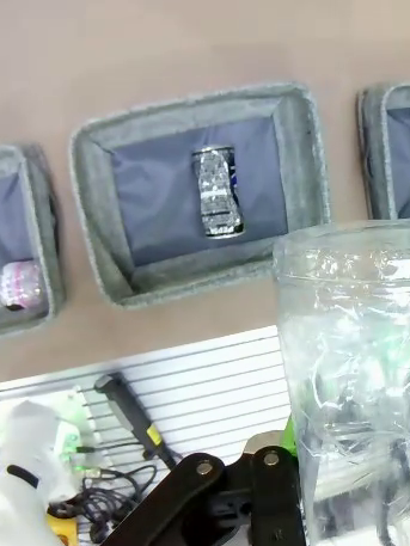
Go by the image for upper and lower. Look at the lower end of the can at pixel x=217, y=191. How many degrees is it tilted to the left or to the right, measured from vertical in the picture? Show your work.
Ends: lower x=224, y=237; upper x=210, y=145
Result: Right by 8 degrees
